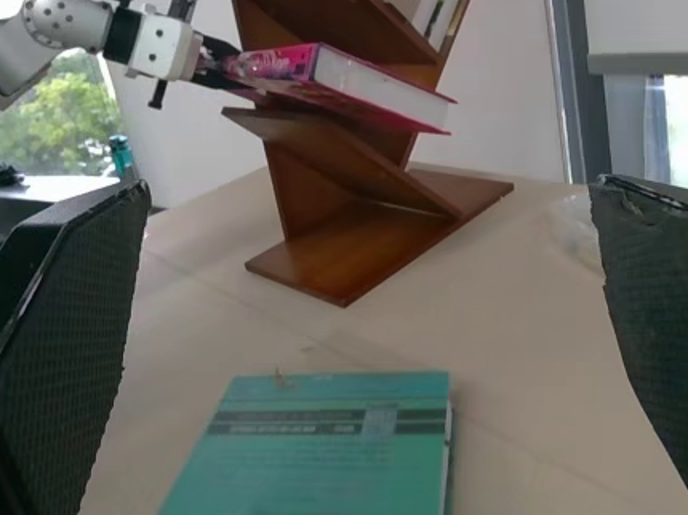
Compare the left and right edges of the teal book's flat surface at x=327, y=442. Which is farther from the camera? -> Left.
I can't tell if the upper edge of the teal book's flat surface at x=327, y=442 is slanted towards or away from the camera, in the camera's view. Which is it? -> Away.
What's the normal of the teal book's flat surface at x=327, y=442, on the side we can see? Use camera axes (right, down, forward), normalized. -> (-0.21, -0.85, -0.47)
